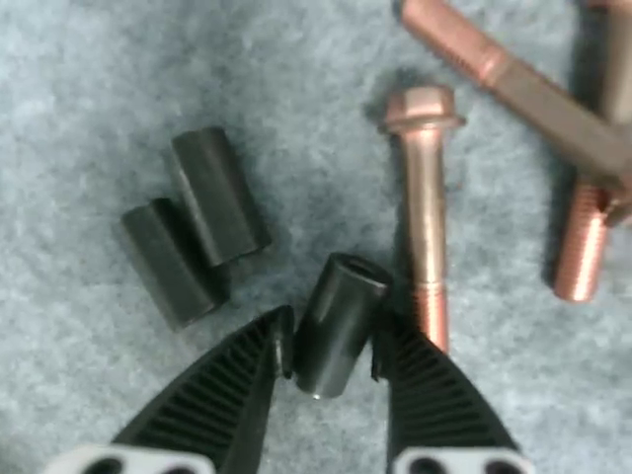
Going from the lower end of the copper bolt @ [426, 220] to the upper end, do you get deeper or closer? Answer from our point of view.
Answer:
Closer.
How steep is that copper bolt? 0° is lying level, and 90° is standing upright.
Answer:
6°.
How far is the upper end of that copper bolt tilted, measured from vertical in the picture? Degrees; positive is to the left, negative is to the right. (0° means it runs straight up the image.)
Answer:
3
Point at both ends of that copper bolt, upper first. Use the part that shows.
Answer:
[420, 86] and [432, 351]
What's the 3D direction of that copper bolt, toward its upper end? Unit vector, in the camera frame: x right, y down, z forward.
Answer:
(-0.10, -0.97, -0.22)
